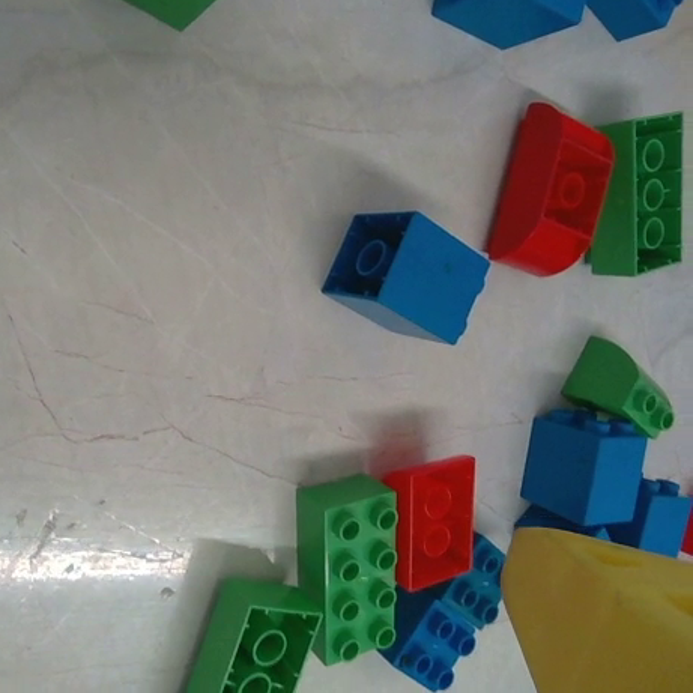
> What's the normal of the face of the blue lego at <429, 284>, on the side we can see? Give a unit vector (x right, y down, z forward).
[0.56, 0.19, -0.80]
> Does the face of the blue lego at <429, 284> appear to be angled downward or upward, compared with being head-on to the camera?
Downward.
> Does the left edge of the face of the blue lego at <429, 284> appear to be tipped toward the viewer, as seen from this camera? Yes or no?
Yes.
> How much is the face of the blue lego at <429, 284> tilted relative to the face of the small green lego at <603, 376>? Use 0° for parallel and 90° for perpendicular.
87 deg.
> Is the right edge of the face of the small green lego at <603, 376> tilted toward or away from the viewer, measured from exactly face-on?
Toward the viewer.
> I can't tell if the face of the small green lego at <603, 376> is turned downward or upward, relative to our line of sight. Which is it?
Upward.
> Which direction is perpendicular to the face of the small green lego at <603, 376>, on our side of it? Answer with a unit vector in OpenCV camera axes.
[-0.62, -0.48, -0.62]
